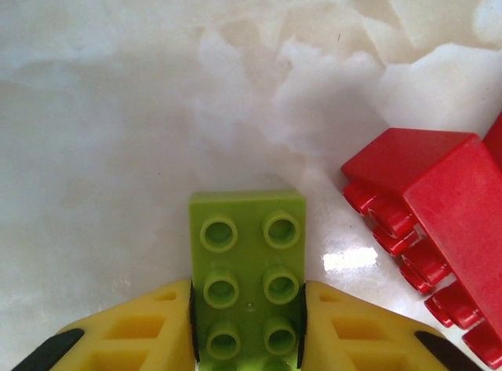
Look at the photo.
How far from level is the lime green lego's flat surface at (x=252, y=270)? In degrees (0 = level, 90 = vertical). 2 deg.
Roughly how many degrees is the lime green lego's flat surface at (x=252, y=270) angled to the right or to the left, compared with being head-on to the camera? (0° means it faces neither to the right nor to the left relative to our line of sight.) 6 deg to the right.
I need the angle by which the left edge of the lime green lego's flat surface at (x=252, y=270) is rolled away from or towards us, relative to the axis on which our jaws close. 5 deg towards us.
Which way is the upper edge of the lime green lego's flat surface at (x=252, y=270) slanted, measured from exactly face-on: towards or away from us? Towards us.
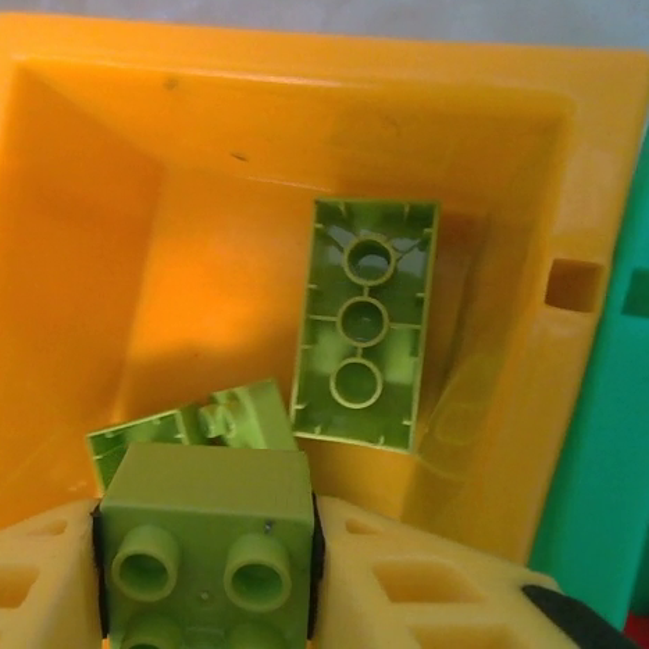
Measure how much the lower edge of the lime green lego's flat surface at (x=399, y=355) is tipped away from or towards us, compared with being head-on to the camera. 3 deg away from us.
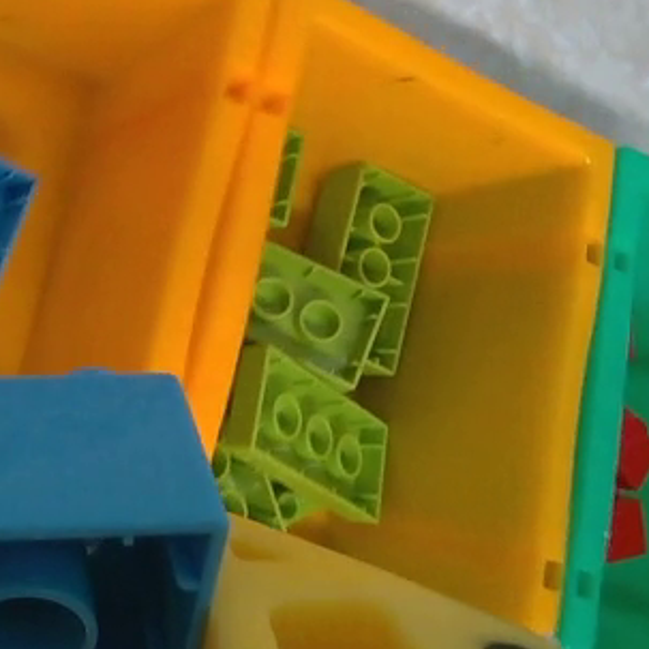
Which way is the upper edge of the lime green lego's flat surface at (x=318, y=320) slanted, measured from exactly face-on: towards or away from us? Away from us.
